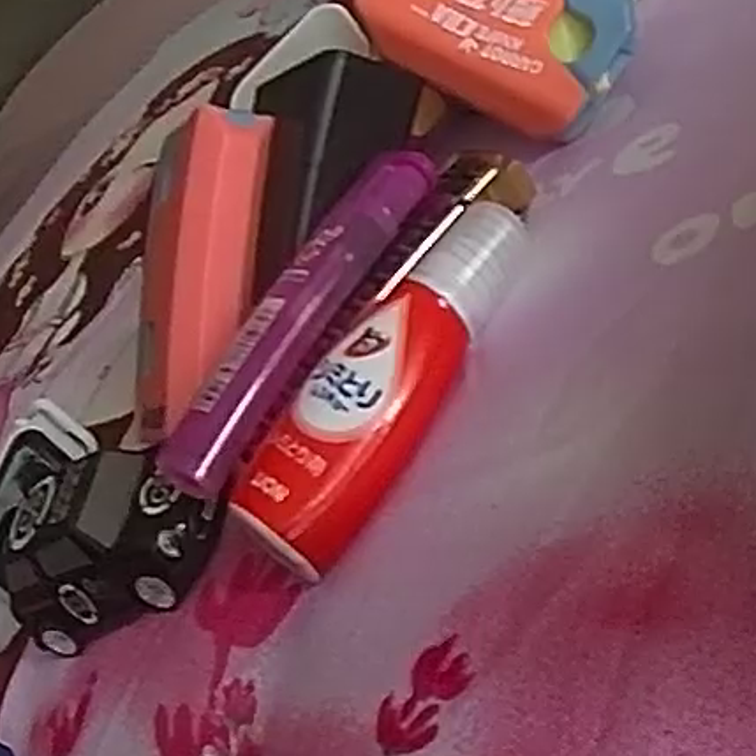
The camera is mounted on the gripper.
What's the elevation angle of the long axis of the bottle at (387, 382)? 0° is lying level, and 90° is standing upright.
1°
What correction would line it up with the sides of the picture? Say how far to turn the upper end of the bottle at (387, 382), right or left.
Turn it 32° left
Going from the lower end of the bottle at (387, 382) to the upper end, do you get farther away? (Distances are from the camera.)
Yep
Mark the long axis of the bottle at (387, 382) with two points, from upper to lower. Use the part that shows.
(507, 207) and (285, 568)
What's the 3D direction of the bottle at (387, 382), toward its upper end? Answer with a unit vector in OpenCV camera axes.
(0.53, -0.78, 0.33)
